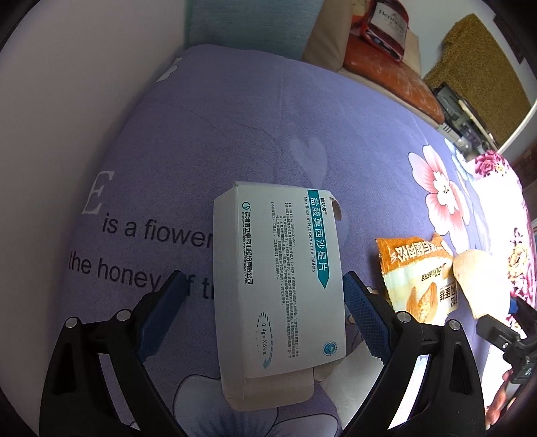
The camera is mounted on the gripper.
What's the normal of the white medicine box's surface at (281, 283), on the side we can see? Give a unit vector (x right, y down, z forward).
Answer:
[0.24, -0.33, -0.91]
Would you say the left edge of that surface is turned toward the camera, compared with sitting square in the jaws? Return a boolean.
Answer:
True
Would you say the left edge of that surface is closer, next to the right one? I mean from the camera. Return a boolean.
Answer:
True
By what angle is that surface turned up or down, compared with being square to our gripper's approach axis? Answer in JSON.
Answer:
{"direction": "up", "degrees": 35}
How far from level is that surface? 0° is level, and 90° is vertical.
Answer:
2 deg.
